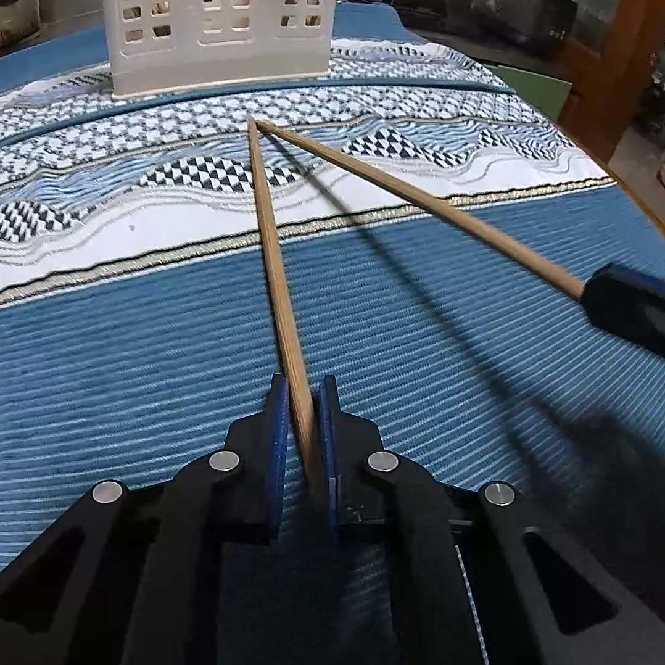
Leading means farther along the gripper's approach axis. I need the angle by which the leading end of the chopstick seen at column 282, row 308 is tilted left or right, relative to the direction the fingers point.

13 degrees left.

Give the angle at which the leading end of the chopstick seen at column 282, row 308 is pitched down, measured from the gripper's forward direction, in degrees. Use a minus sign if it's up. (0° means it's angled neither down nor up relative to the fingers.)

-38

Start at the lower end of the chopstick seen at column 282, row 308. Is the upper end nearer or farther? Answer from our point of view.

Farther.

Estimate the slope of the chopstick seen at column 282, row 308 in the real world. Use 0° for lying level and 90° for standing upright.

1 degree.

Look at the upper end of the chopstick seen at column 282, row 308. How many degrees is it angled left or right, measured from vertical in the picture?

11 degrees left.

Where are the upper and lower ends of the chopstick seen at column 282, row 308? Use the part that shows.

column 249, row 119 and column 319, row 496

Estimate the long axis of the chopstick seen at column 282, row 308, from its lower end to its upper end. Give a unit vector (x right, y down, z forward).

x=-0.23, y=-0.84, z=0.49

